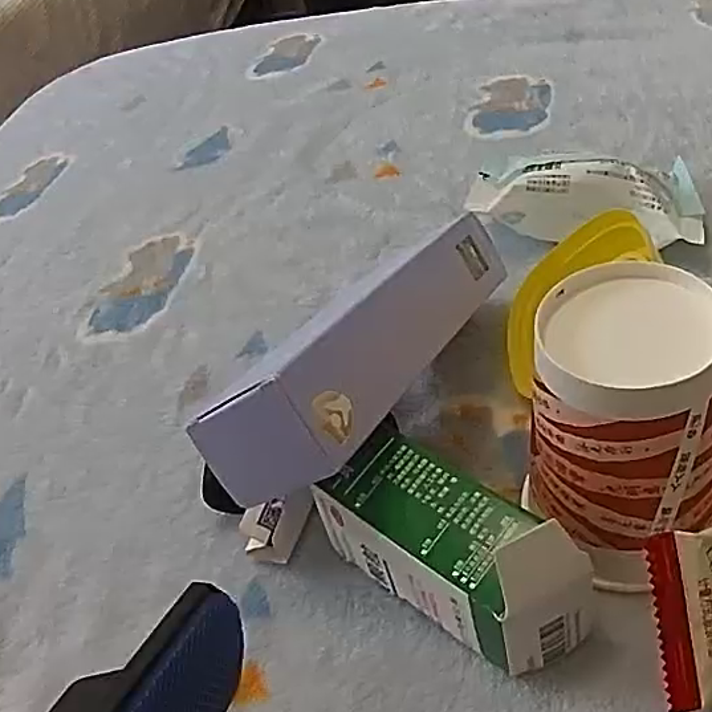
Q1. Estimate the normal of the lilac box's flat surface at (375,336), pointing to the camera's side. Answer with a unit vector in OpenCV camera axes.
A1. (0.70, -0.36, -0.62)

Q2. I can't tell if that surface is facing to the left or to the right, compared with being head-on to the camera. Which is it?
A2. To the right

